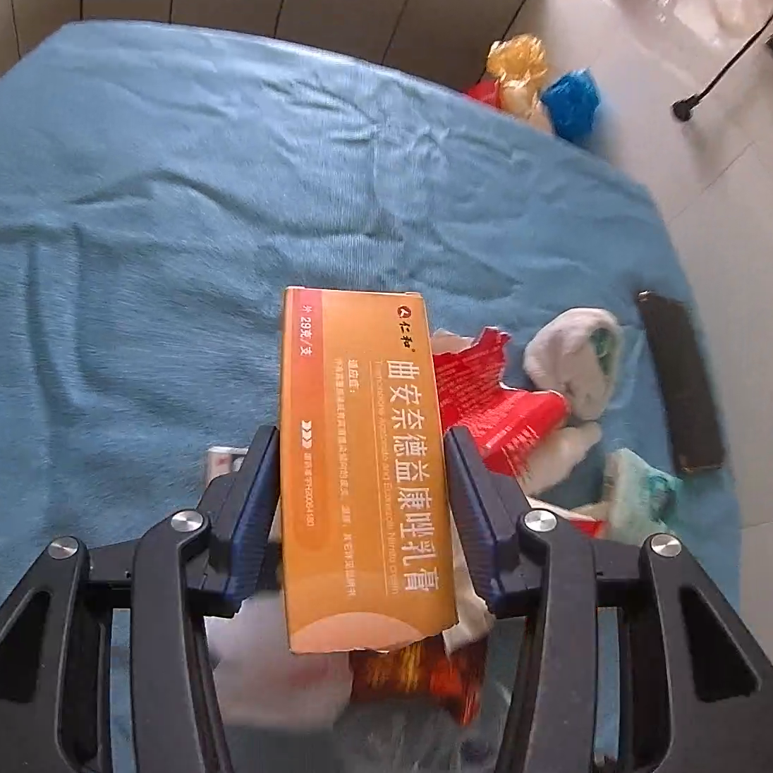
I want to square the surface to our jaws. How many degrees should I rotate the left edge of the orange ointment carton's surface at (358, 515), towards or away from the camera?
Turn it away from the camera by 15 degrees

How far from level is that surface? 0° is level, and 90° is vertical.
3 degrees

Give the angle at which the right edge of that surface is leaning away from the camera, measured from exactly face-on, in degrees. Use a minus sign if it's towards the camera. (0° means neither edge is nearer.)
15

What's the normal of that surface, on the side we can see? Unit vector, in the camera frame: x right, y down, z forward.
x=0.32, y=-0.37, z=-0.87

